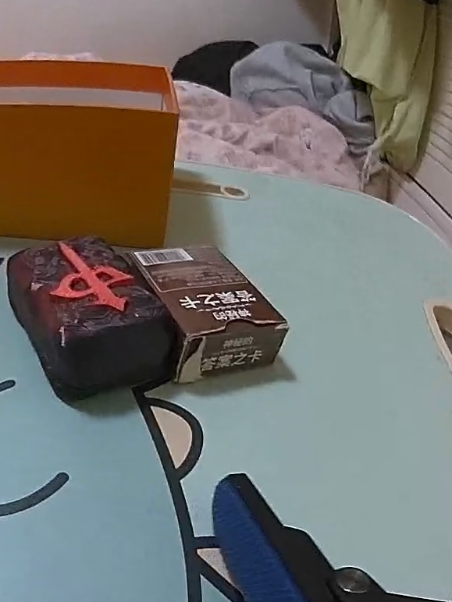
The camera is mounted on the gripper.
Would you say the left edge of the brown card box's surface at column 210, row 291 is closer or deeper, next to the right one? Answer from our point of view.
Closer.

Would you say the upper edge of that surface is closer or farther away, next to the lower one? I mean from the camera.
Farther away.

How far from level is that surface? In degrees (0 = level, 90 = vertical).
1 degree.

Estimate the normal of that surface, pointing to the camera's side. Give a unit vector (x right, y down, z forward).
(0.23, -0.80, -0.55)

